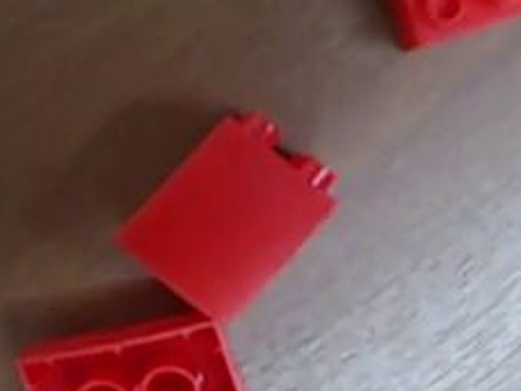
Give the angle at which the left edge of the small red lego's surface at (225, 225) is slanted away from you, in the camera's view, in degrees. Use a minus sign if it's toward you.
-3
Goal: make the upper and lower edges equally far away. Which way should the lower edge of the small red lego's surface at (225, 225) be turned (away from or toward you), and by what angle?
Turn it toward me by 5°
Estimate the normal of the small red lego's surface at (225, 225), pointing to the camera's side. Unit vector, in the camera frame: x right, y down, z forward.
x=0.09, y=0.06, z=-0.99
